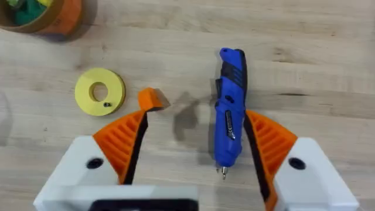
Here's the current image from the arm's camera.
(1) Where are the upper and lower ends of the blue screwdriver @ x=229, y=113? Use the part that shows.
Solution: x=236, y=48 and x=223, y=179
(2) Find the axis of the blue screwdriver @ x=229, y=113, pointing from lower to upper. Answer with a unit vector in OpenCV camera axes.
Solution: [0.10, -0.99, 0.03]
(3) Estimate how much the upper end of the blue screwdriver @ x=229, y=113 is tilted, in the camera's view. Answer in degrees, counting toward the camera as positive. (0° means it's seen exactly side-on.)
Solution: -1
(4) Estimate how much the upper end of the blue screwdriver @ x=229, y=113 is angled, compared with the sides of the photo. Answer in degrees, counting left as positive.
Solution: -6
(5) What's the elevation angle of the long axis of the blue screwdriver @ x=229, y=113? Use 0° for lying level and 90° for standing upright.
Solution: 2°.
